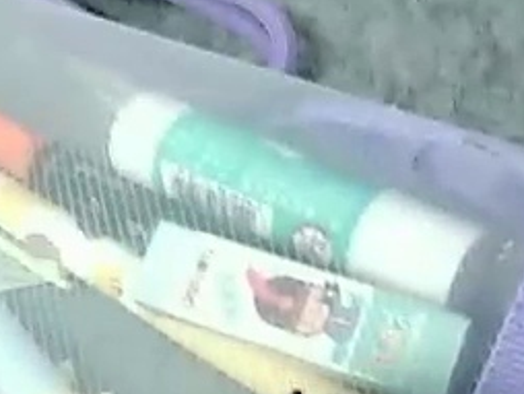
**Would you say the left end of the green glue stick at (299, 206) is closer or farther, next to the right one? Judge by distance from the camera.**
farther

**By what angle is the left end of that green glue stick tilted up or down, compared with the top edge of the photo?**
22 deg up

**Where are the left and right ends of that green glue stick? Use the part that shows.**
(110, 129) and (479, 280)

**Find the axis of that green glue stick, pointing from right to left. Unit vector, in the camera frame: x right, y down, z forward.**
x=-0.79, y=-0.32, z=0.52

